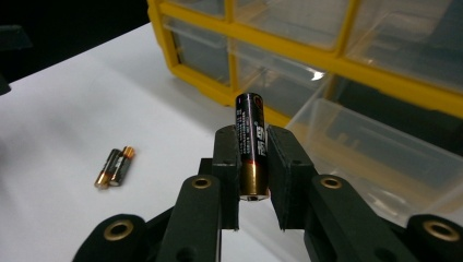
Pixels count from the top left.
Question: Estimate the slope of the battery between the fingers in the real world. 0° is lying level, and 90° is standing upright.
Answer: 15 deg

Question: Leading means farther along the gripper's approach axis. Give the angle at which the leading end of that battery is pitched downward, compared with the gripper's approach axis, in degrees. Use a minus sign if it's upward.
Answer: -45

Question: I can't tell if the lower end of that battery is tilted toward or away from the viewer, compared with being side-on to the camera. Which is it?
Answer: Toward

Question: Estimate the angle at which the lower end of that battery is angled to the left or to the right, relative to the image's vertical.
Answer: Right by 4 deg

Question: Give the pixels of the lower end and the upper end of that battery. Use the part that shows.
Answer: (x=255, y=200) and (x=248, y=93)

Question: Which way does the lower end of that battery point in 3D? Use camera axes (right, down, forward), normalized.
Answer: [0.02, 0.89, -0.45]

